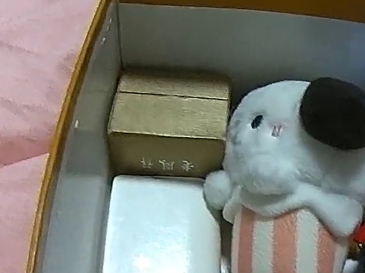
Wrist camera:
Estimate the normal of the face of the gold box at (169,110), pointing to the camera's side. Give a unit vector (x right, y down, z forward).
(0.01, -0.56, -0.83)
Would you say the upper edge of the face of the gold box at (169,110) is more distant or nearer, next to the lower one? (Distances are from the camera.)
more distant
